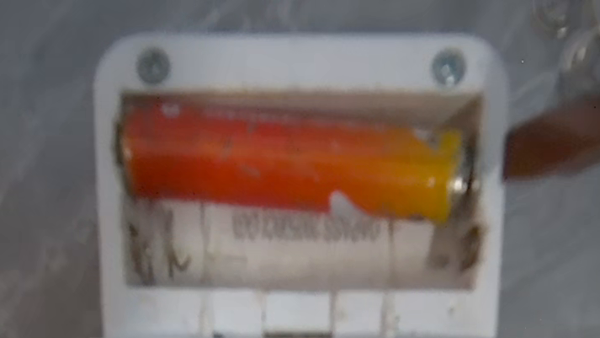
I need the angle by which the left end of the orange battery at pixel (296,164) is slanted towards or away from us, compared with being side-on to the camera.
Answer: Away by 4°.
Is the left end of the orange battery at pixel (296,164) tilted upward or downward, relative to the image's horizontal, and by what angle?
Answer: Up by 6°.
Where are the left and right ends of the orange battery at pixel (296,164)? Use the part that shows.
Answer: (117,146) and (471,183)
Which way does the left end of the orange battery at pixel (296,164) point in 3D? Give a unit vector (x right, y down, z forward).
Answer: x=-0.99, y=-0.09, z=0.06
